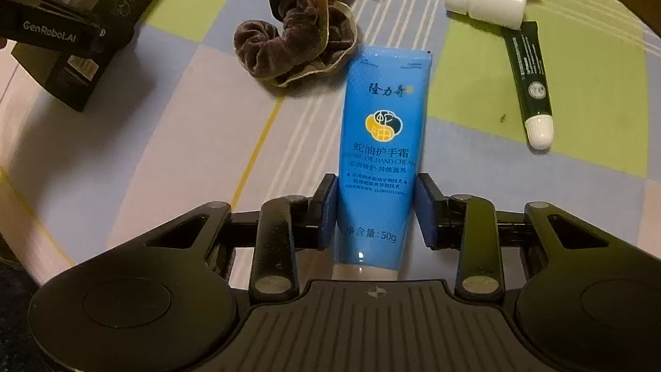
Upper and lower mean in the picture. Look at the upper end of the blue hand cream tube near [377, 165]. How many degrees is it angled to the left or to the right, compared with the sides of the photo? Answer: 8° right
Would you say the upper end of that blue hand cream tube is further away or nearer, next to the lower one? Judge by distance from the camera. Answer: further away
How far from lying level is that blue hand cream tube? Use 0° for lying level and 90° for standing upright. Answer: 1°
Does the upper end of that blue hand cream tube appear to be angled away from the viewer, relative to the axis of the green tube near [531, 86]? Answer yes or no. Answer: no
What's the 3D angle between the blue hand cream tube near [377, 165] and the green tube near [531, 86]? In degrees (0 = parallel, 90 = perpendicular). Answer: 9°
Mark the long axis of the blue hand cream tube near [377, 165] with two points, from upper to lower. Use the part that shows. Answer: [393, 46] and [361, 283]
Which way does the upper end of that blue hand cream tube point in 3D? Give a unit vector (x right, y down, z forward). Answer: [0.16, -0.98, 0.11]
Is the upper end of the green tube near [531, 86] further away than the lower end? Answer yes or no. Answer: yes
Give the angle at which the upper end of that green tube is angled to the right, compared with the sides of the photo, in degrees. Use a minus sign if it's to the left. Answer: -11
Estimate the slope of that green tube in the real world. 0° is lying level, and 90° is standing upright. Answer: 7°
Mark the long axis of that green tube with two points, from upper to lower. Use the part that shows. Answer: [517, 23] and [542, 150]
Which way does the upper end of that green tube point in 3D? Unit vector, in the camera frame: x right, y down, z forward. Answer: [0.10, -0.96, 0.26]
